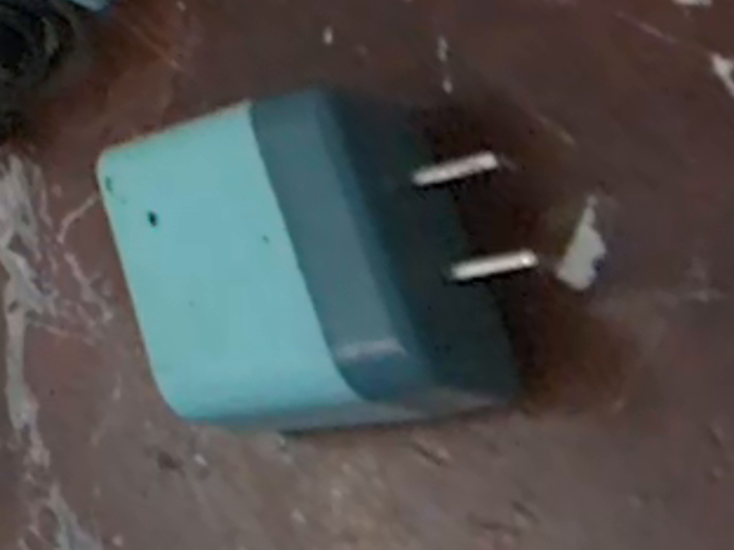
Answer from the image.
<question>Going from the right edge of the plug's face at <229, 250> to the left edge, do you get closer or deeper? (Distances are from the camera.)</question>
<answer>deeper</answer>
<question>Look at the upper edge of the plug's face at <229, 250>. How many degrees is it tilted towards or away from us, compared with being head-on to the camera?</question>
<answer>4 degrees away</answer>
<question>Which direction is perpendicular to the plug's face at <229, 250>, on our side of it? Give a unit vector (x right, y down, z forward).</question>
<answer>(-0.52, -0.04, -0.86)</answer>
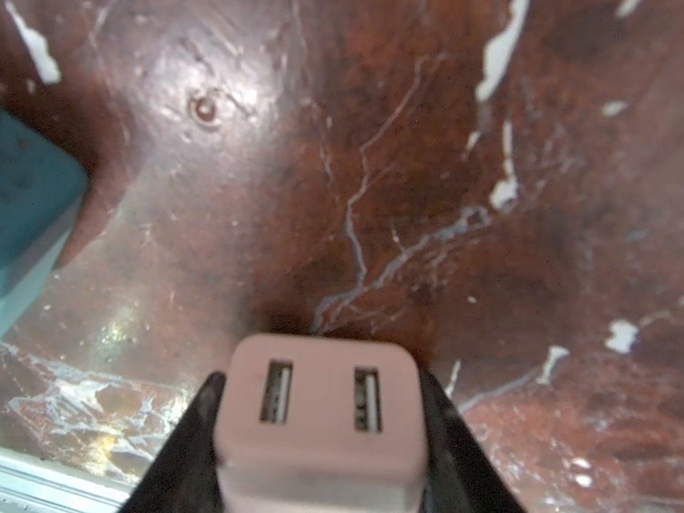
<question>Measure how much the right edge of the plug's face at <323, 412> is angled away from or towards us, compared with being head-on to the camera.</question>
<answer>2 degrees away</answer>
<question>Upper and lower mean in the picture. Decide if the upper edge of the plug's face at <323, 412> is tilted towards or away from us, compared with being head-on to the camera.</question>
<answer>away</answer>
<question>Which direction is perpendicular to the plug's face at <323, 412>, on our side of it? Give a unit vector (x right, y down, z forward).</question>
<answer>(0.05, -0.69, -0.72)</answer>
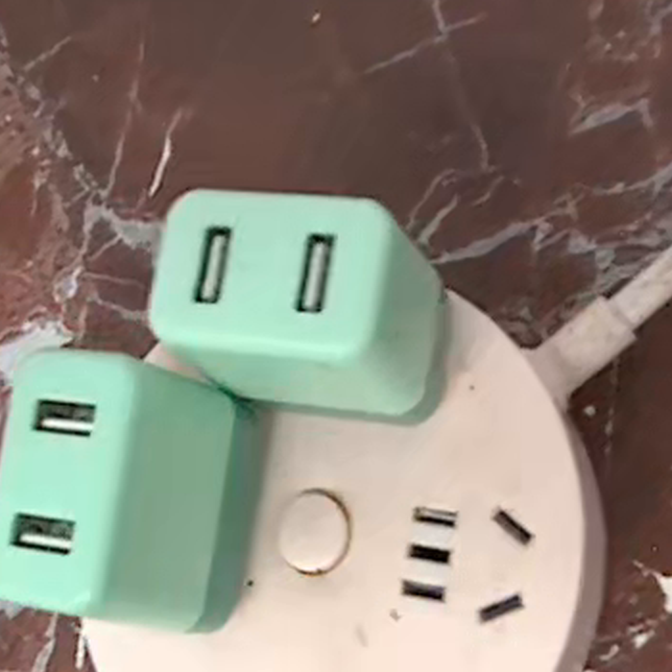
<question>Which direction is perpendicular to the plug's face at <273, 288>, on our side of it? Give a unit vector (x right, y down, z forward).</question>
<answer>(-0.30, -0.27, -0.91)</answer>
